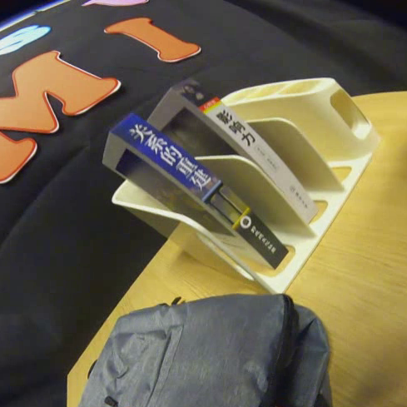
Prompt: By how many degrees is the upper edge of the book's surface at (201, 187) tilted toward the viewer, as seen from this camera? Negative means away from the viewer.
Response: -5

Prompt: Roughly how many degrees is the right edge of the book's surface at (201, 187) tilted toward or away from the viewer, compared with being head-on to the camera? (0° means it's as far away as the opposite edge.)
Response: 21° away.

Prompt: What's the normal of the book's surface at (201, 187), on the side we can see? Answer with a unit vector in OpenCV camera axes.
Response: (0.37, -0.01, -0.93)

